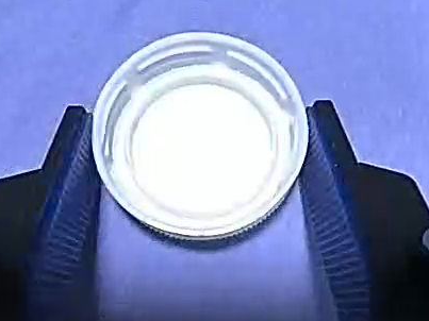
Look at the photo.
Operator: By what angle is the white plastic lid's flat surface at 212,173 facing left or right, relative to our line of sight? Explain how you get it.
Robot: Normal (right, down, forward): [-0.05, 0.18, -0.98]
Result: left by 3°
